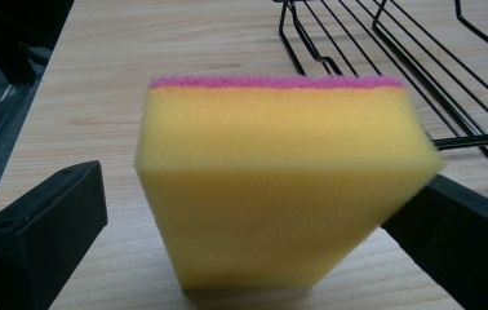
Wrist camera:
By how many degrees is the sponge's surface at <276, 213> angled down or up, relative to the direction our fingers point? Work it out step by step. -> Normal (right, down, forward): (0.10, 0.78, -0.61)
Fingers: (-0.10, -0.30, 0.95)
Result: 34 deg down
